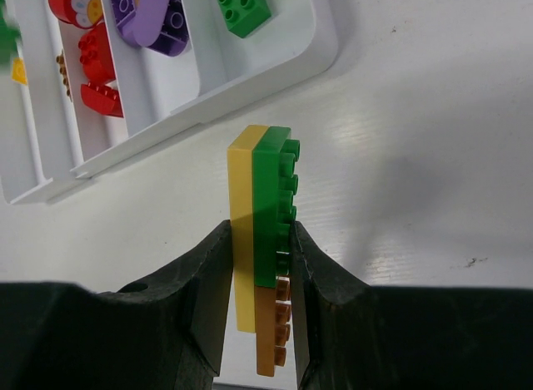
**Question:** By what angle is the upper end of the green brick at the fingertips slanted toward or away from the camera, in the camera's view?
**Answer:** 26 deg toward

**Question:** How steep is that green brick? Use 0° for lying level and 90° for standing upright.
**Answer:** 14 deg

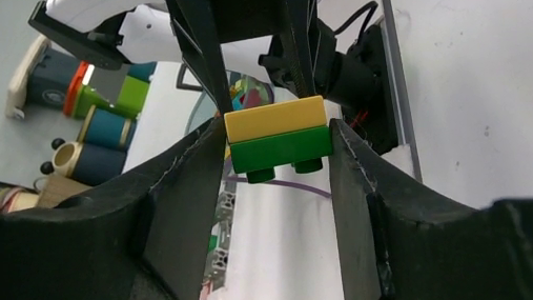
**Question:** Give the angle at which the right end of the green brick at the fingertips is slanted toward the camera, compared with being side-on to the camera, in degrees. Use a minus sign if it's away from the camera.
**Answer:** 1

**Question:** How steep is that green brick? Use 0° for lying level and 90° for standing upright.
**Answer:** 54 deg

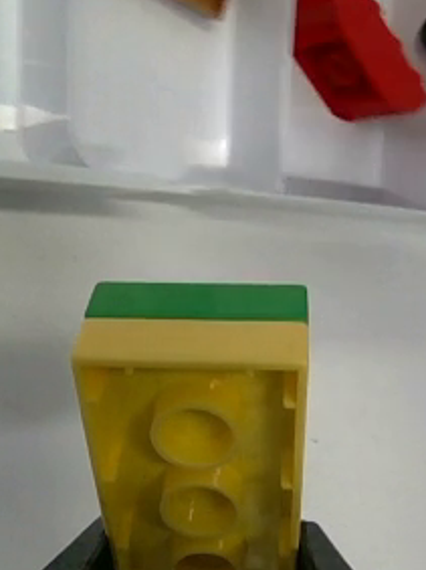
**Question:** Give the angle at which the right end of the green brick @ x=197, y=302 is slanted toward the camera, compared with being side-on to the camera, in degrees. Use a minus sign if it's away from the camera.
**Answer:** 4

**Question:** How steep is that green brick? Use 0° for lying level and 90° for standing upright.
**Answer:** 37 deg

